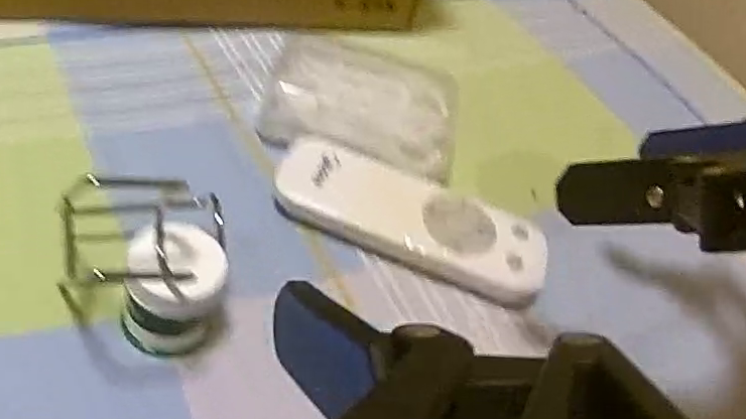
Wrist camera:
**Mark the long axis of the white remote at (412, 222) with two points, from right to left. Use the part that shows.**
(545, 279) and (277, 165)

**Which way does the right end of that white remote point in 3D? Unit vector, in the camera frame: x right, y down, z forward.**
[0.92, 0.39, -0.02]

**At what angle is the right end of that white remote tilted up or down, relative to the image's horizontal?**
Down by 23°.

